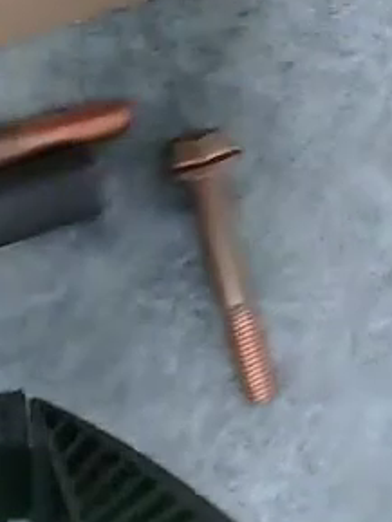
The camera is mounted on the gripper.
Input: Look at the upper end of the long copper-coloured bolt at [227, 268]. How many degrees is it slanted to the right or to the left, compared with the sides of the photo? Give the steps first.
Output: Ends: upper [195, 134]; lower [261, 403]
Result: Left by 14 degrees
